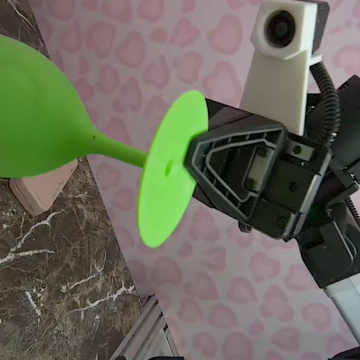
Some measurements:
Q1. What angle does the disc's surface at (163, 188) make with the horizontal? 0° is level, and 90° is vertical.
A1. 34 degrees

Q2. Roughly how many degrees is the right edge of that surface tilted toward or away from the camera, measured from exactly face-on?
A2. away from the camera by 68 degrees

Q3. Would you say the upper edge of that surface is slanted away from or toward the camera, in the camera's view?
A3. toward the camera

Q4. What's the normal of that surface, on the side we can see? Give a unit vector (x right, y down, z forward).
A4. (0.92, 0.23, -0.33)

